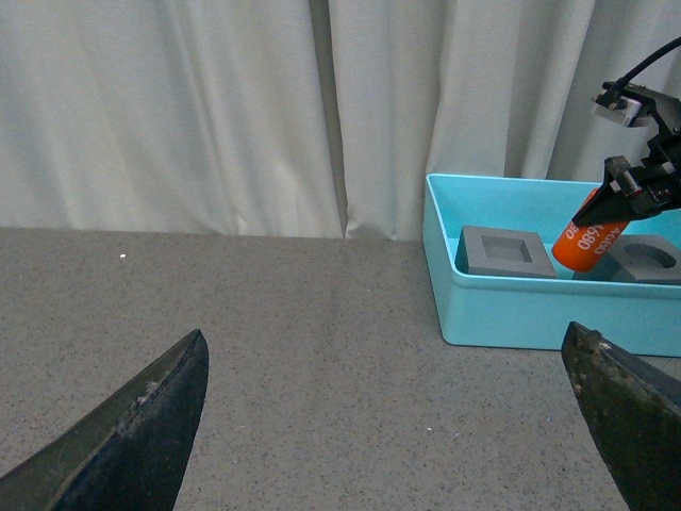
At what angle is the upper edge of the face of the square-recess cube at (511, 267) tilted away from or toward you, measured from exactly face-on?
58° away from me
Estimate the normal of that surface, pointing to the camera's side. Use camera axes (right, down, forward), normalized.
(0.03, -0.84, -0.54)
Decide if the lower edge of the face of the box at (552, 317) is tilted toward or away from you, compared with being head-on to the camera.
away from me
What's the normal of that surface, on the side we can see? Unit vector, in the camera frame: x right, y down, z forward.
(-0.06, 0.64, -0.76)
